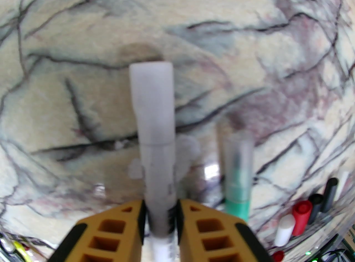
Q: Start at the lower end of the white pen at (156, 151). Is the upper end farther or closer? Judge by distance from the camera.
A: closer
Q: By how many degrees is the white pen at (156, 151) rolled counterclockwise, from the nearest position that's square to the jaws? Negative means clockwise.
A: 4
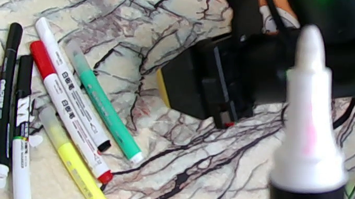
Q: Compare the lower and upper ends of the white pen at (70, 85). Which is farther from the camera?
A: upper
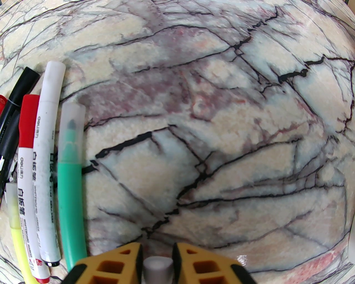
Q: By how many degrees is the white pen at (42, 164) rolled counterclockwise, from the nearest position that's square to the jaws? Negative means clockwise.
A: 0
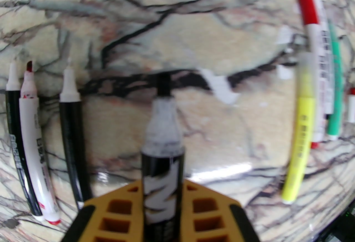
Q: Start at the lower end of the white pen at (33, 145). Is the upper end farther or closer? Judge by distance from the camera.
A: closer
